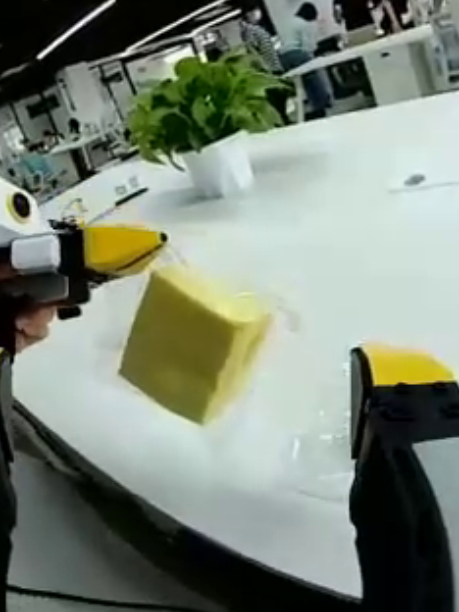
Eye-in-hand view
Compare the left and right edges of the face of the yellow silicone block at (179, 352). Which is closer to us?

the right edge

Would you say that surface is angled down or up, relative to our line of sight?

down

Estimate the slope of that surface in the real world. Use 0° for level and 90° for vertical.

58°

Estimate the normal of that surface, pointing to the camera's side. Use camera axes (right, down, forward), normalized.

[-0.46, 0.11, -0.88]

